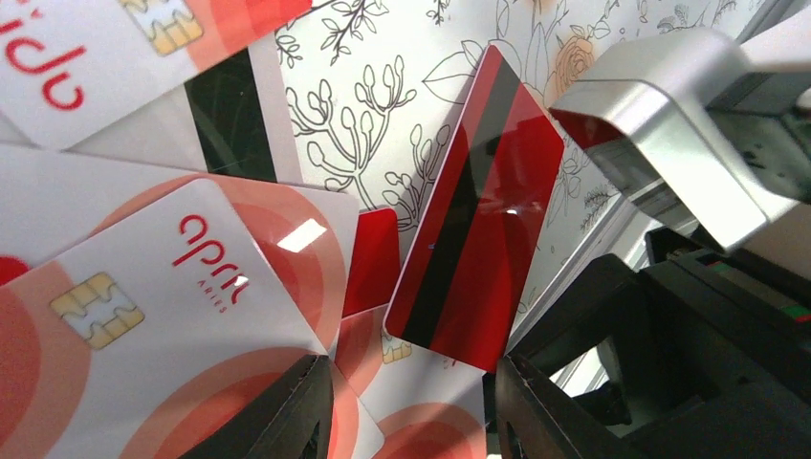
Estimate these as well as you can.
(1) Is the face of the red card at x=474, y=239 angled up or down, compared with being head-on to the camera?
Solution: down
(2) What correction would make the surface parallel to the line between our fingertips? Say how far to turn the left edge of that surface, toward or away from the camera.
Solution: turn it 36 deg away from the camera
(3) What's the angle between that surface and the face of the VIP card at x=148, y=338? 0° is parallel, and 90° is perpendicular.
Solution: 5 deg
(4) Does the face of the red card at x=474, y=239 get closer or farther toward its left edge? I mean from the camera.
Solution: closer
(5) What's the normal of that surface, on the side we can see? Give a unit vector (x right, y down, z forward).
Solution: [0.57, 0.14, -0.81]
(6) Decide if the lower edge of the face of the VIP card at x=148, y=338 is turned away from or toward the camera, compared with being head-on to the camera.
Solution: away from the camera
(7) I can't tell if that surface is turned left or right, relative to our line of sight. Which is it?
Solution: right
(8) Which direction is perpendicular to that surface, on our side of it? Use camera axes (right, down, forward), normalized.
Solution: [0.62, 0.20, -0.76]
